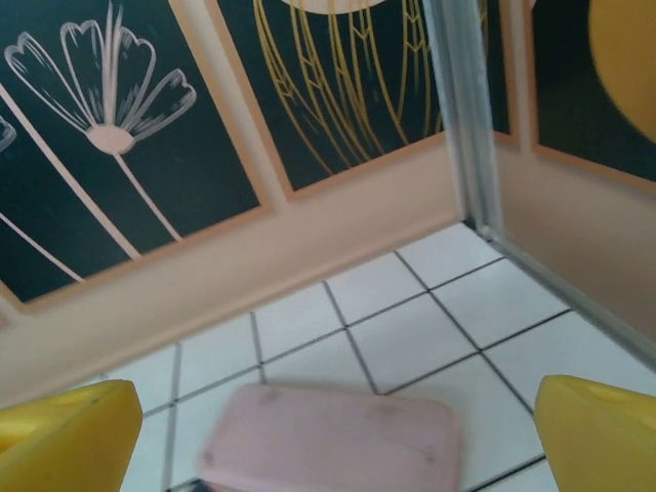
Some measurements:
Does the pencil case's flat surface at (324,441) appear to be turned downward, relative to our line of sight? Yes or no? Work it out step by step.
Normal (right, down, forward): [-0.31, -0.80, -0.52]
Result: No
